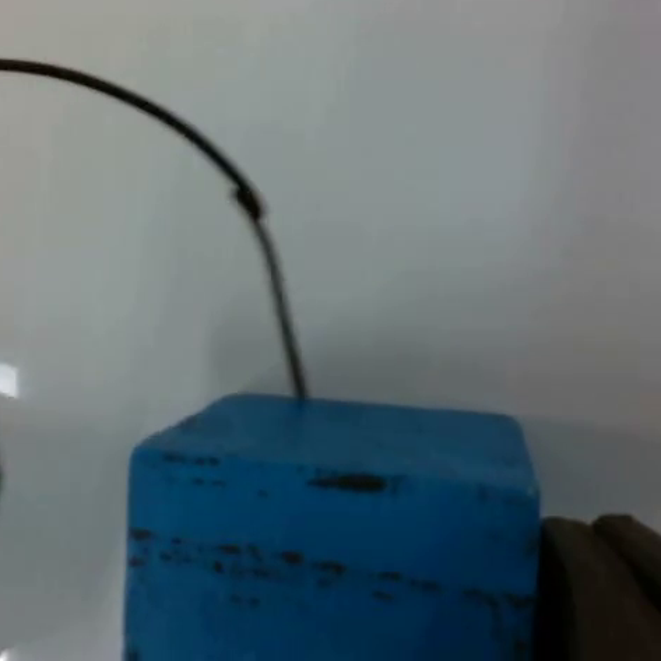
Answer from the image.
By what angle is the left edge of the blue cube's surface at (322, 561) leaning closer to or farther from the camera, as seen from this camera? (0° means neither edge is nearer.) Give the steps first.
Normal (right, down, forward): x=-0.20, y=-0.03, z=-0.98
Result: Farther by 12°
